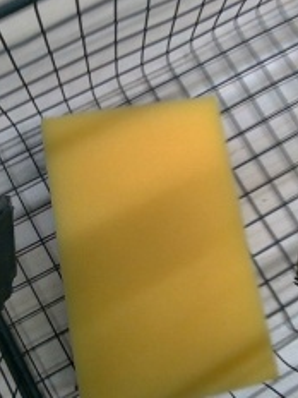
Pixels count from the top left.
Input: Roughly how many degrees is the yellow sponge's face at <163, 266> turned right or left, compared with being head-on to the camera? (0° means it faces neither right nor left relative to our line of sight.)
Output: 8° right
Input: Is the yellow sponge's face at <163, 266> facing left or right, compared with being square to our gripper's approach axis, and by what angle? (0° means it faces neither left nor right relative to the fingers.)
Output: 3° right
